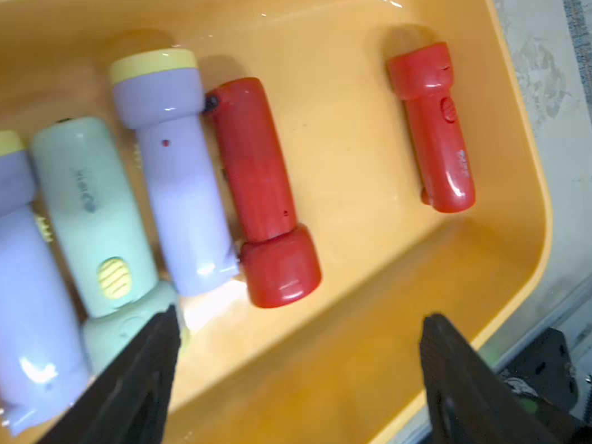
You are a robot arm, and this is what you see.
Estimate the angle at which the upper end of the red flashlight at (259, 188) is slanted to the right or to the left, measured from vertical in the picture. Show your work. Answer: Ends: upper (232, 80); lower (287, 304)
Result: 14 deg left
